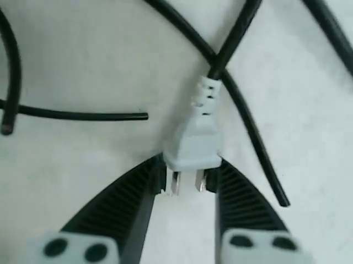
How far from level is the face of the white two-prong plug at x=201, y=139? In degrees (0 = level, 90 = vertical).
12 degrees
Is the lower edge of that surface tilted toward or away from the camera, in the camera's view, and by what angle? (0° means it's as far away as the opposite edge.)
25 degrees away from the camera
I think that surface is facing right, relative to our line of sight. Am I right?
Yes
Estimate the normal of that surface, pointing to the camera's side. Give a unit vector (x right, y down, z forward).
x=0.19, y=0.38, z=-0.91
